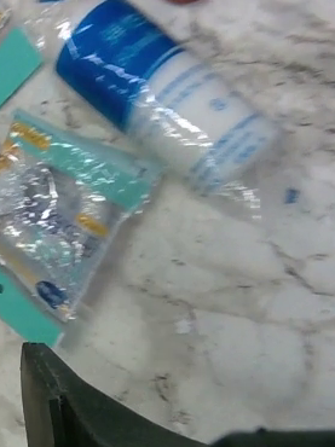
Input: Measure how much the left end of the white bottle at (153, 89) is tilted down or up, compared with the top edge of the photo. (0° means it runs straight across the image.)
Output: 39 deg up
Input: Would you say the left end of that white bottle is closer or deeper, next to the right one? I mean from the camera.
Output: deeper
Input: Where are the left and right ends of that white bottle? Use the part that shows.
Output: (56, 10) and (250, 170)
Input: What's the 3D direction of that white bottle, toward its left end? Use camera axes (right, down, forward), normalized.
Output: [-0.71, -0.69, 0.11]
